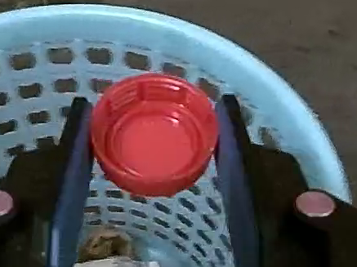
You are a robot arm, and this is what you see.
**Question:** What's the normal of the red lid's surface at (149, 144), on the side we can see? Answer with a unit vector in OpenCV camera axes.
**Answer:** x=-0.08, y=-0.29, z=-0.95

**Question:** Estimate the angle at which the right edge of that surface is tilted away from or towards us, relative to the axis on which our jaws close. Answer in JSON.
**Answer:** {"direction": "towards", "degrees": 7}

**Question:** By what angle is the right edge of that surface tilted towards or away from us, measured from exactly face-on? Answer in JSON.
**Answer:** {"direction": "towards", "degrees": 8}

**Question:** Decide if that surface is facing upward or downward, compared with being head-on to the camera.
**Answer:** Up.

